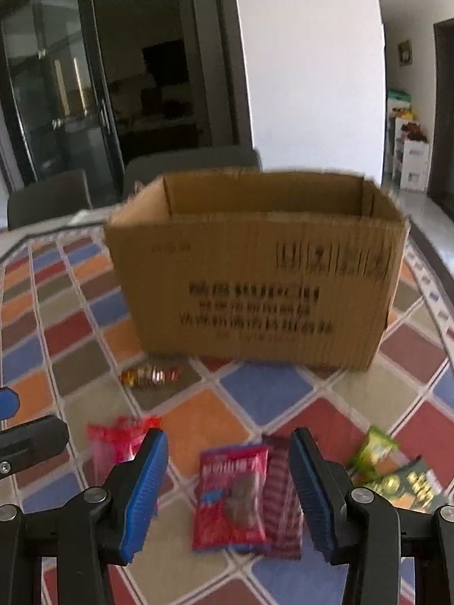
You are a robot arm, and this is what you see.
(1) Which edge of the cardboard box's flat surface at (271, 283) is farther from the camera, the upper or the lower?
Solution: The lower edge
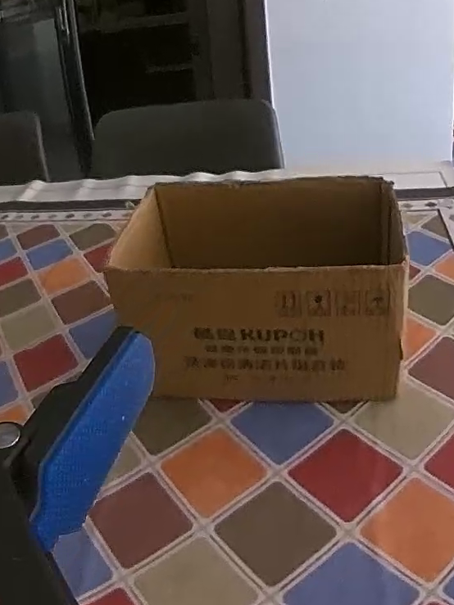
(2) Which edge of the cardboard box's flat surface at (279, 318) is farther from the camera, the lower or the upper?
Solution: The lower edge
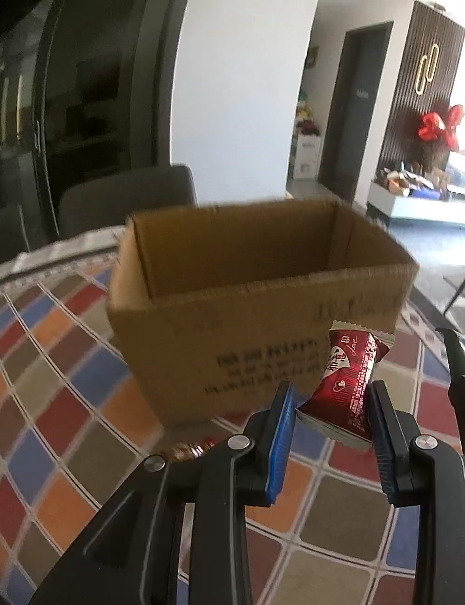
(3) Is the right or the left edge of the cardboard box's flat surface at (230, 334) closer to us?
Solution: The left edge
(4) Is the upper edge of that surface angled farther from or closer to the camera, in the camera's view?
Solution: Closer to the camera
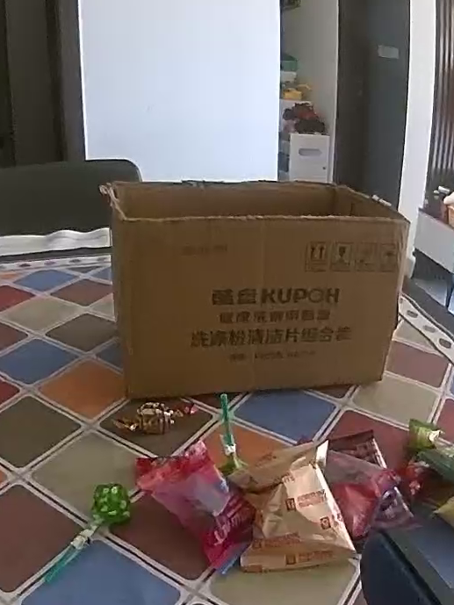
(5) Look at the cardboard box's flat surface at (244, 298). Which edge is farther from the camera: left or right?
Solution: The right edge
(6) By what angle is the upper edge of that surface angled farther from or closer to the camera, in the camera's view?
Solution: 25° closer to the camera
